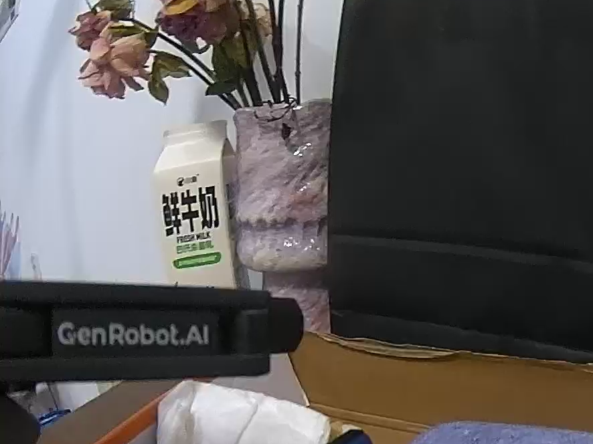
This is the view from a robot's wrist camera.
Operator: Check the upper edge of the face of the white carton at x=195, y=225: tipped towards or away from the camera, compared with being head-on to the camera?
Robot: Towards the camera
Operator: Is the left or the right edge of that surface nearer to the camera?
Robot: The right edge
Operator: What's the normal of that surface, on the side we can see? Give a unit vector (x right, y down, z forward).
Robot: [-0.09, 0.14, -0.99]
